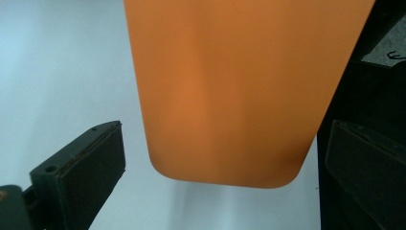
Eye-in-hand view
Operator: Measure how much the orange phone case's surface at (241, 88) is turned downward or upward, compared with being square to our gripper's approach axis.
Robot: Downward by 16°.
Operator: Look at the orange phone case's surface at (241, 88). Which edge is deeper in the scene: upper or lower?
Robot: The lower edge.
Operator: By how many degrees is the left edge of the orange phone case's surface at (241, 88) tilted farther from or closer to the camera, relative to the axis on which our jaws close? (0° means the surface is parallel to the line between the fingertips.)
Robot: Farther from the camera by 5°.
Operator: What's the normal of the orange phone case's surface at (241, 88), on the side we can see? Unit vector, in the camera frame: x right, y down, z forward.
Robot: [-0.08, 0.54, -0.84]
